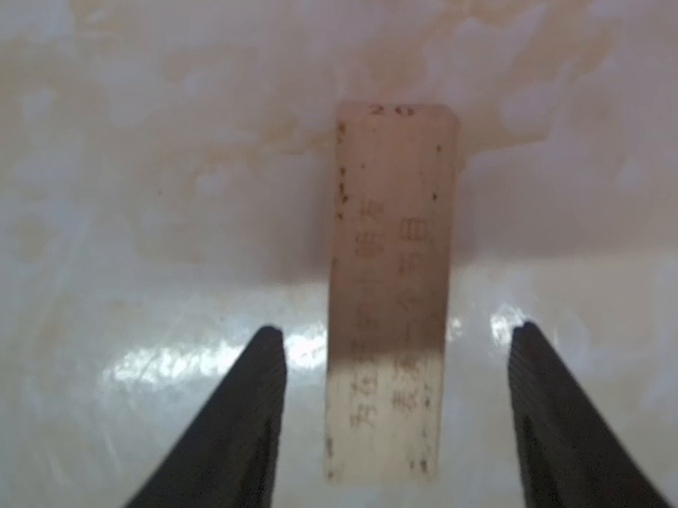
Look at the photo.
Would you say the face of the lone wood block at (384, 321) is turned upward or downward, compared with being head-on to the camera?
Down.
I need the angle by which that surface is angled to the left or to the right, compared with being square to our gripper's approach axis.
6 degrees right.
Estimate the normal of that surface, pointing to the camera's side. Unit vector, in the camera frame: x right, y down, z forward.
x=-0.01, y=0.48, z=-0.88
